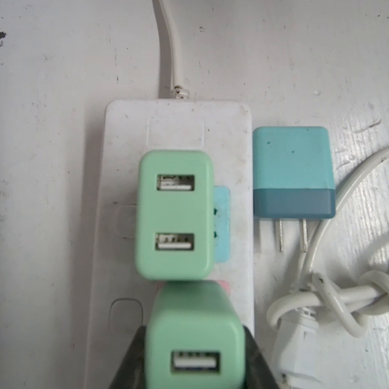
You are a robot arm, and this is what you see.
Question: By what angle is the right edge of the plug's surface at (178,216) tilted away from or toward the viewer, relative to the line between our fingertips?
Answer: Away by 1°.

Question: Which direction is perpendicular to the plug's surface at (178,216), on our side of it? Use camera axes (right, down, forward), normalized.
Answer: (0.03, -0.16, -0.99)

